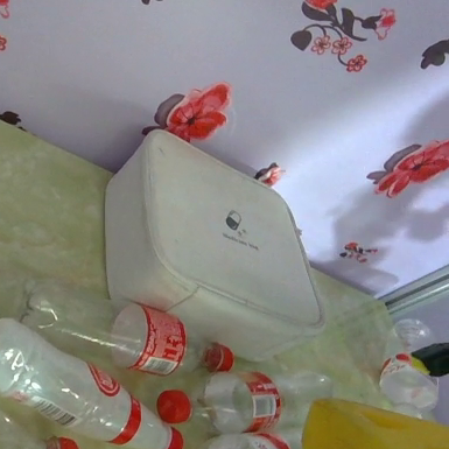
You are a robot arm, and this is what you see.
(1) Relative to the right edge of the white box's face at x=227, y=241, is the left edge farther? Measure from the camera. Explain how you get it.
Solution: Normal (right, down, forward): (0.68, -0.54, -0.50)
Result: no
